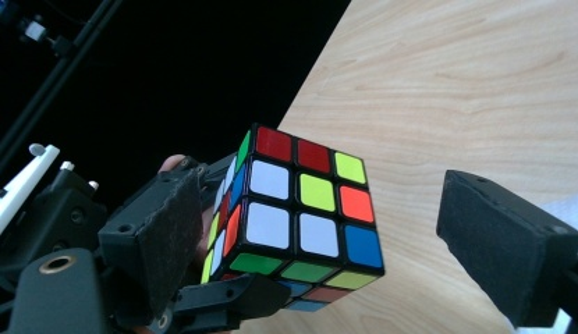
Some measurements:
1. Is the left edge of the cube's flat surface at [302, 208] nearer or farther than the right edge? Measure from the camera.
Nearer.
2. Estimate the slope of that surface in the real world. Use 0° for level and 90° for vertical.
70 degrees.
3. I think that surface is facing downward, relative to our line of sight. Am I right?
No.
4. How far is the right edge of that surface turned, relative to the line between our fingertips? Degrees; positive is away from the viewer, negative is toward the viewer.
22
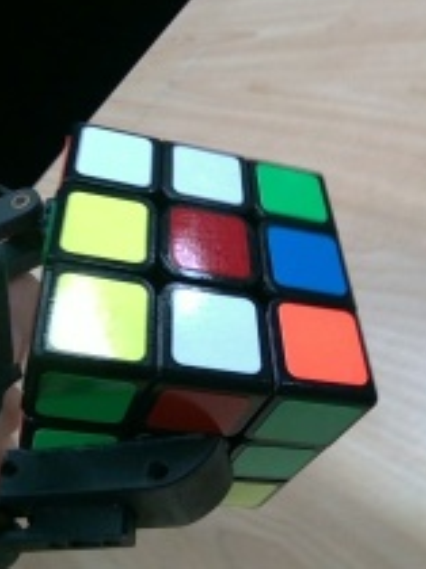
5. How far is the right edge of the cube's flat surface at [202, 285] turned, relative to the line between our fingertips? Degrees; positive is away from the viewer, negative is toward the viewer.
12
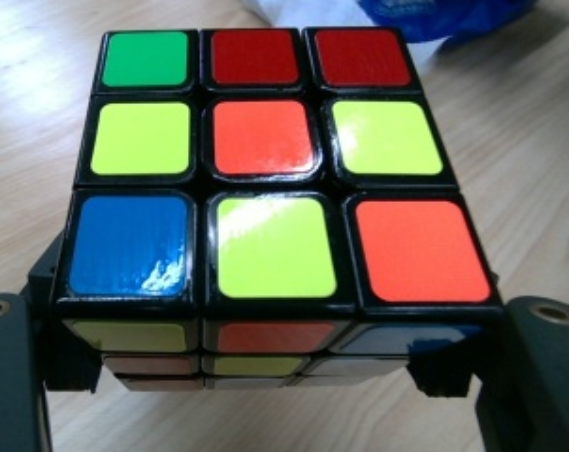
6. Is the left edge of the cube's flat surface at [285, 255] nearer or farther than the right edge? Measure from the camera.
Nearer.
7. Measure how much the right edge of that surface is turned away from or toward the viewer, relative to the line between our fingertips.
Toward by 1 degree.
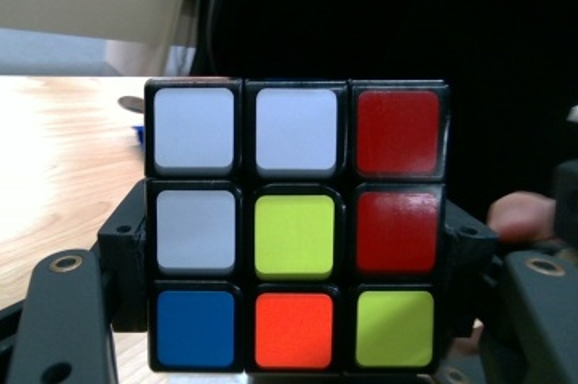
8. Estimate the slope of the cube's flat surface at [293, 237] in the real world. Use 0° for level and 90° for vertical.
65 degrees.
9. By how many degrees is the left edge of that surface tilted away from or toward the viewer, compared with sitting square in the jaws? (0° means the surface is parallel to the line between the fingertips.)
Away by 5 degrees.
